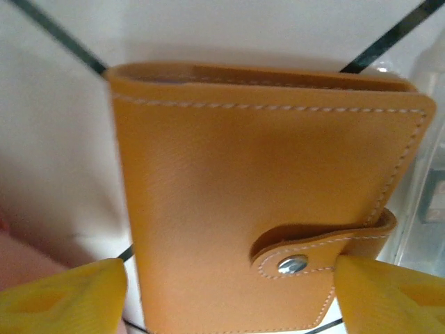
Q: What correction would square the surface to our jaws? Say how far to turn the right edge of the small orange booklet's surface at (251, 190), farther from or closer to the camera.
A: turn it closer to the camera by 2 deg
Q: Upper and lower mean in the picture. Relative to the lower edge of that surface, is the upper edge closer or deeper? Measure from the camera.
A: closer
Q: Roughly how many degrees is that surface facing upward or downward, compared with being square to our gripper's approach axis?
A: down by 7 deg
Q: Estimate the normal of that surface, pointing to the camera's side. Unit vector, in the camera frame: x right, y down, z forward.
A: [0.04, 0.54, -0.84]
